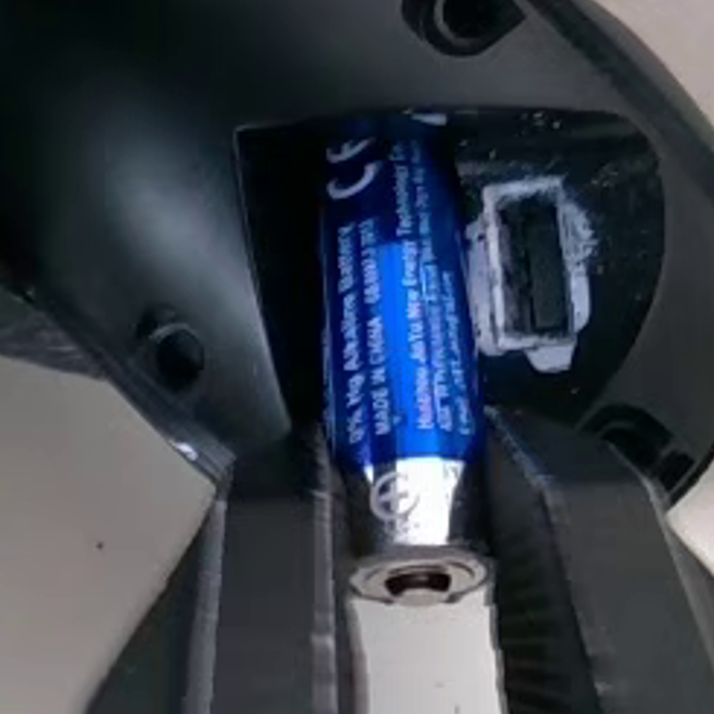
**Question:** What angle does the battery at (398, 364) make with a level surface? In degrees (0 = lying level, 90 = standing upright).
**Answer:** 19 degrees

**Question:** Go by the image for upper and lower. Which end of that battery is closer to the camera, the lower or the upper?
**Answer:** the lower end

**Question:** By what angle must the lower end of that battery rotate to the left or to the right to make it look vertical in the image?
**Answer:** turn it to the left by 5 degrees

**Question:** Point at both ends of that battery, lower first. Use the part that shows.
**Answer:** (419, 604) and (377, 123)

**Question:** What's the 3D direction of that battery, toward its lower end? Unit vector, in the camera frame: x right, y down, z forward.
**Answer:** x=0.07, y=0.91, z=-0.40

